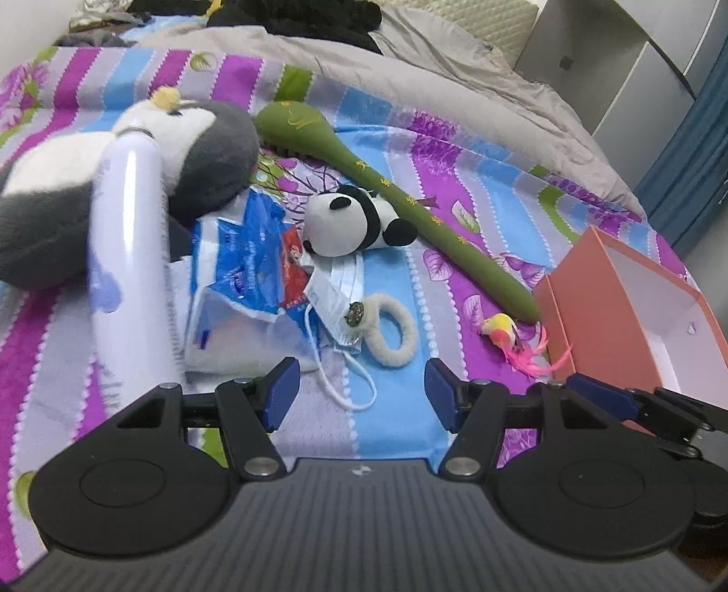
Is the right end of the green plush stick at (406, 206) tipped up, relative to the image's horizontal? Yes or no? no
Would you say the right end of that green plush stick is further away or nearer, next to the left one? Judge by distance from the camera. nearer
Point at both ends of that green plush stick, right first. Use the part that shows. (537, 321) and (264, 104)
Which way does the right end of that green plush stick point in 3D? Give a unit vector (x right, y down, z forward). x=0.73, y=0.66, z=-0.18
